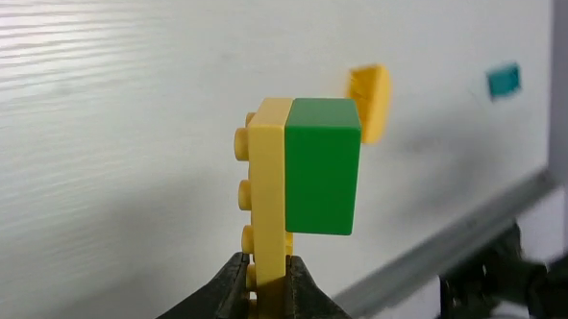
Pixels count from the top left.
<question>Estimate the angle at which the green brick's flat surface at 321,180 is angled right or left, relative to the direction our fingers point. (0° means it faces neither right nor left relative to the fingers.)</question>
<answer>Left by 5 degrees</answer>
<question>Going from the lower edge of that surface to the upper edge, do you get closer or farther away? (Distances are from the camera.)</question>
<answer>Closer</answer>
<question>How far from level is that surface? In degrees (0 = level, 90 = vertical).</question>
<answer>46 degrees</answer>
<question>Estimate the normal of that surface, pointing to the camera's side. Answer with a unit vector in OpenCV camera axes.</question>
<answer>x=-0.09, y=0.34, z=-0.94</answer>
